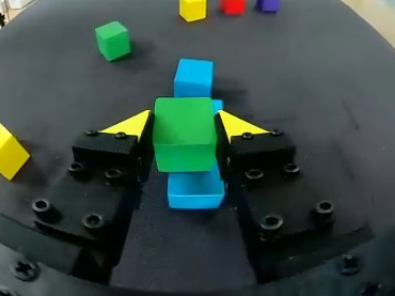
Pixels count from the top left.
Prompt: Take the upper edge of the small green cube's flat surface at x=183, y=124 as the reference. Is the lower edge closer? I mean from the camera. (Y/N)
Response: Y

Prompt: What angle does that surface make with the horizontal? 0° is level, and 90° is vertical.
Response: 1 degree

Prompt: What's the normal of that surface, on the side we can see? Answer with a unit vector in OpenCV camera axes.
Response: x=0.03, y=-0.50, z=-0.87

